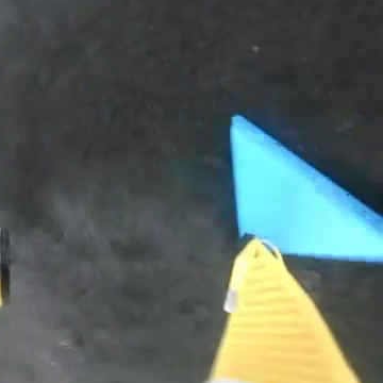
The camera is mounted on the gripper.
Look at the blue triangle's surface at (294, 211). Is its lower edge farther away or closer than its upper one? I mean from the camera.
Farther away.
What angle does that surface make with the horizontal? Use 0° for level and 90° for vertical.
9°.
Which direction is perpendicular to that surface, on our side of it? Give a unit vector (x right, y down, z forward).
x=0.01, y=0.42, z=-0.91
